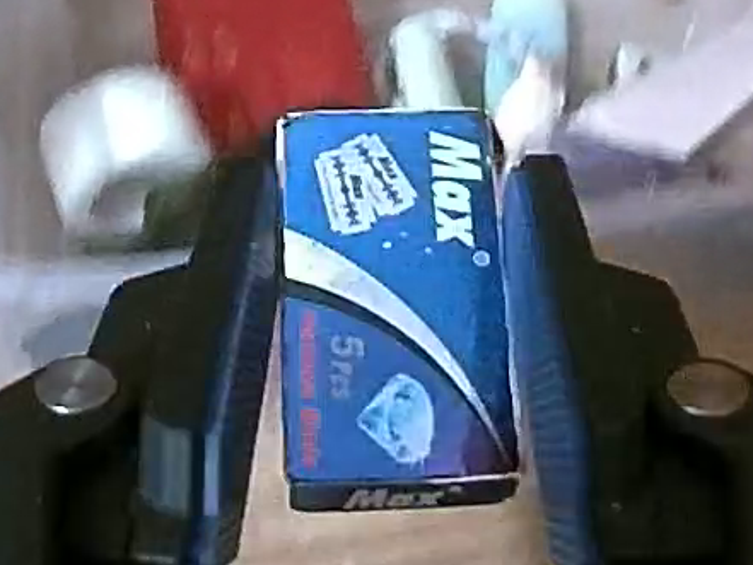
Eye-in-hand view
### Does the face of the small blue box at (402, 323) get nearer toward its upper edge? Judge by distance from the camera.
nope

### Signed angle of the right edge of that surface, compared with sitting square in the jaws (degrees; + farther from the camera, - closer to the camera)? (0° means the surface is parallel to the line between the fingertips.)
2

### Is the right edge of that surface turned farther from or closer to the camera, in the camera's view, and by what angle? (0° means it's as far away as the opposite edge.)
farther by 3 degrees

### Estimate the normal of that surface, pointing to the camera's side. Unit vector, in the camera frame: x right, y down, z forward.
[0.04, -0.34, -0.94]

